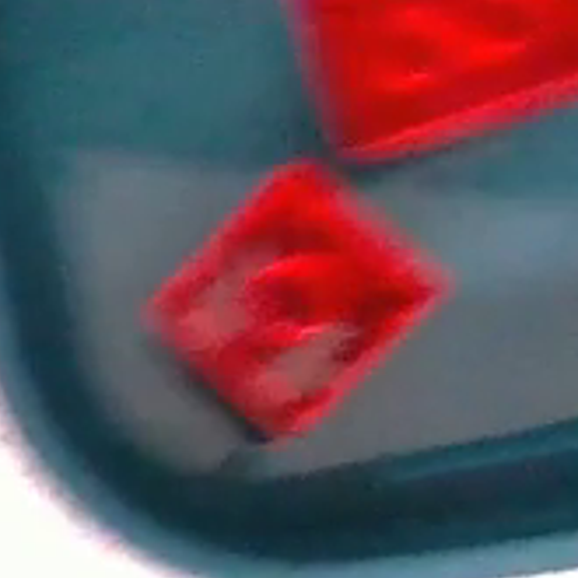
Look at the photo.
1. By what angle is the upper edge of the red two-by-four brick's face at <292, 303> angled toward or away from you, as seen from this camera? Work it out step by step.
Normal (right, down, forward): (-0.02, -0.05, -1.00)
Result: away from me by 3 degrees
